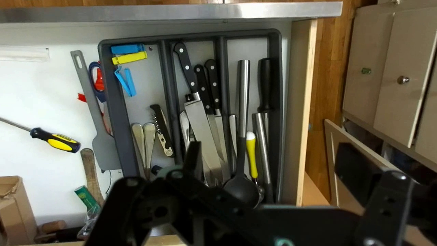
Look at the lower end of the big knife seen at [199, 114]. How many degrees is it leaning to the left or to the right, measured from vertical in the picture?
Right by 15°
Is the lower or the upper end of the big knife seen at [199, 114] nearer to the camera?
Upper
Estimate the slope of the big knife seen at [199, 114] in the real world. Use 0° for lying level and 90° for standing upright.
3°
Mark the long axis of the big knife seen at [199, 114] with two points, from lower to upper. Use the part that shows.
[218, 184] and [179, 42]
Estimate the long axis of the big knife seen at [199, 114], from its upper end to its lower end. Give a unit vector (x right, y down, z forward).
(0.22, 0.90, 0.37)
